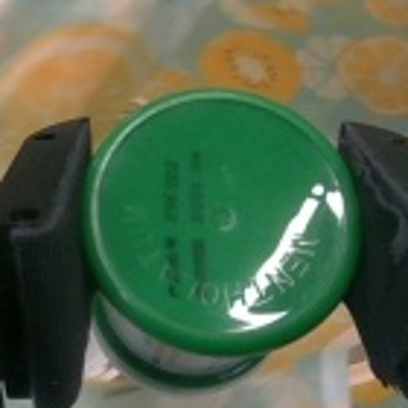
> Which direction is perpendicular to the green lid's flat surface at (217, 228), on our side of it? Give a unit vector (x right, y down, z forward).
x=0.12, y=-0.35, z=-0.93
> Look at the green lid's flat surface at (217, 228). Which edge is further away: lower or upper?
The upper edge
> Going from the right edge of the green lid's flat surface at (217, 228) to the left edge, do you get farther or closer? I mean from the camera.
Closer
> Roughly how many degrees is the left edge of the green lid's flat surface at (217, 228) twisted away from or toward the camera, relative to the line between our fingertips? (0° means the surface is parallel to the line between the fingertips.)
4 degrees toward the camera
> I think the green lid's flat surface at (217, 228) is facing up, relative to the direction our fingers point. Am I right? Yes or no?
Yes
